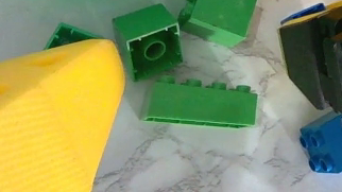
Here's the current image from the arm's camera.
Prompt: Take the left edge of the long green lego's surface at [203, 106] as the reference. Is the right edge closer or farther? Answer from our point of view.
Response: Farther.

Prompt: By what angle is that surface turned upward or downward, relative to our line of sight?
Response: Upward by 4 deg.

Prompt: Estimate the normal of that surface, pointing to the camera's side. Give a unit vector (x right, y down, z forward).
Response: [0.18, -0.09, -0.98]

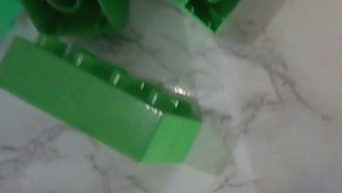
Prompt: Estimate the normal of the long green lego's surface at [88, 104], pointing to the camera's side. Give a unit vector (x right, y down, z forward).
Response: [-0.46, -0.13, -0.88]

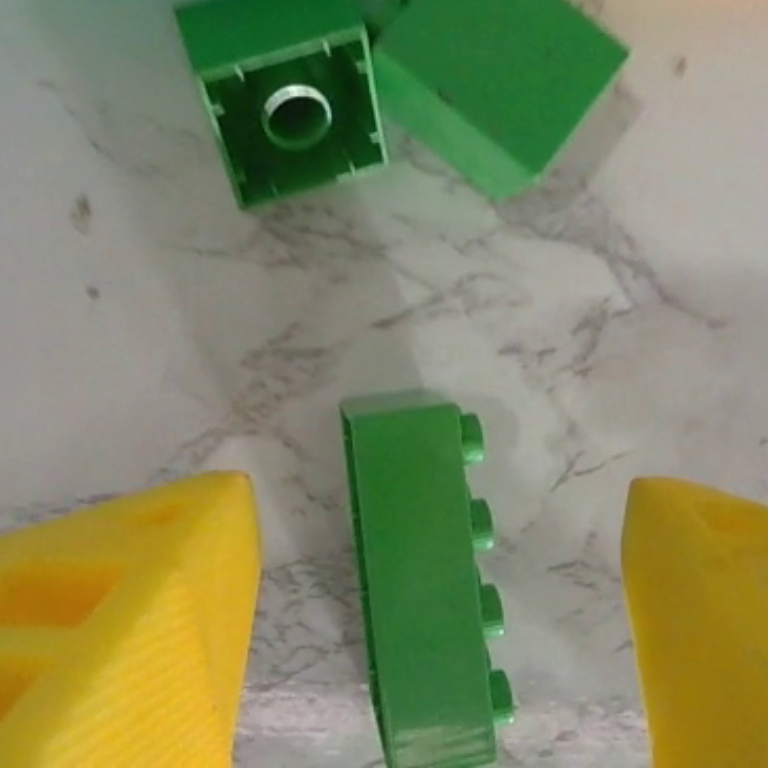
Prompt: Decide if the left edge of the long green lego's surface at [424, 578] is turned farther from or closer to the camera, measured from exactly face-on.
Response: Closer to the camera.

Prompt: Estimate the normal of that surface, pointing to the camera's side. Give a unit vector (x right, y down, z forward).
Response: [0.11, 0.09, -0.99]

